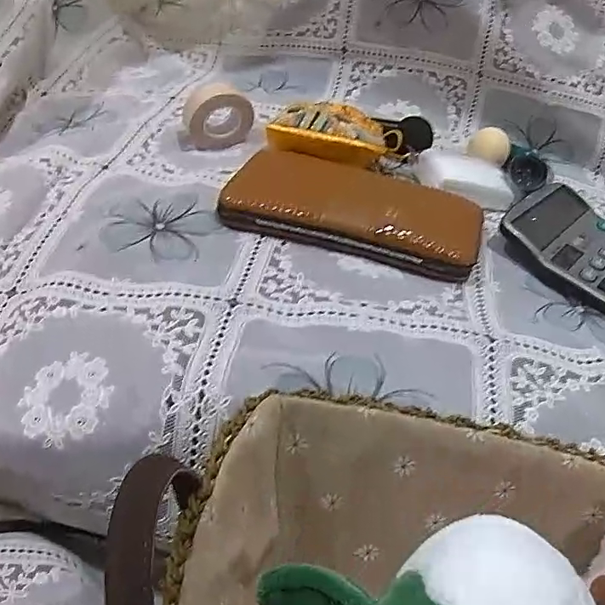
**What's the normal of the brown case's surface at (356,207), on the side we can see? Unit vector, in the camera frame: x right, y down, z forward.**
[0.12, -0.76, -0.64]

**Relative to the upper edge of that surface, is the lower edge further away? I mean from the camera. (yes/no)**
no

